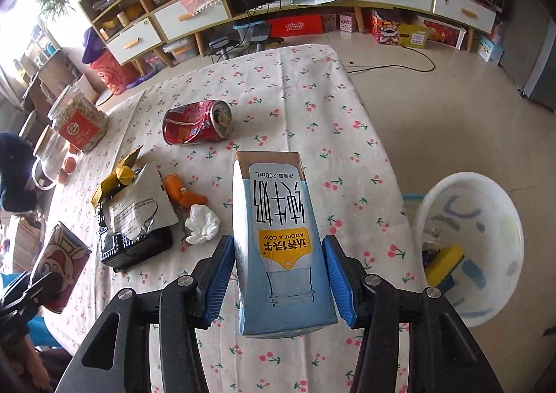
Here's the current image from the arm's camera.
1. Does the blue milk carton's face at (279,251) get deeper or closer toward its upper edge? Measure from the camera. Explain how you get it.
Normal (right, down, forward): (0.13, -0.58, -0.81)
Result: Deeper
